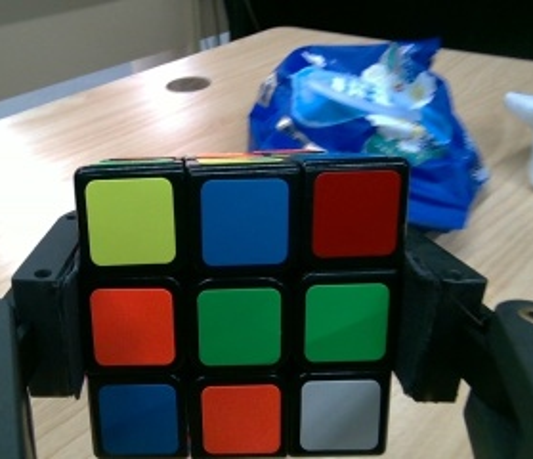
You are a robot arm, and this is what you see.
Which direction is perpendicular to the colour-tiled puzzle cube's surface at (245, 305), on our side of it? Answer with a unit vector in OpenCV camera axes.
(0.17, 0.18, -0.97)
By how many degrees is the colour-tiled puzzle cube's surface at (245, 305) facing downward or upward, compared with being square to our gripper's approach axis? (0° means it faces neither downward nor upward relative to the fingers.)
up by 7°
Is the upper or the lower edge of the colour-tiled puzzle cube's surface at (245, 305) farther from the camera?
lower
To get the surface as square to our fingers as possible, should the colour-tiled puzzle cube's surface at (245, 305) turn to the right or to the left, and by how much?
turn it right by 1°
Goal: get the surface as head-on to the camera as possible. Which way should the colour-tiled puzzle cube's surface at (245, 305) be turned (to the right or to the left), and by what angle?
turn it left by 7°
